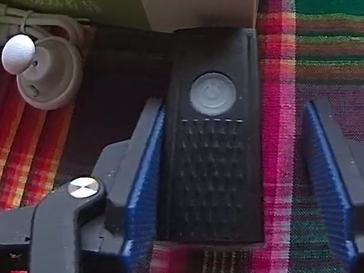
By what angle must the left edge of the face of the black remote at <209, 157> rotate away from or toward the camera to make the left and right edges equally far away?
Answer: turn it toward the camera by 5 degrees
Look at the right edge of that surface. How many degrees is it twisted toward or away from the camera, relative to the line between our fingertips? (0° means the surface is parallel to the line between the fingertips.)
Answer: toward the camera by 2 degrees
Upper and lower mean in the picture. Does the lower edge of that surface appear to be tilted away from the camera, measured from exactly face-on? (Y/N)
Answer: N
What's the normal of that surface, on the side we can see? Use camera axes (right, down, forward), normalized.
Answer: x=-0.14, y=-0.28, z=-0.95
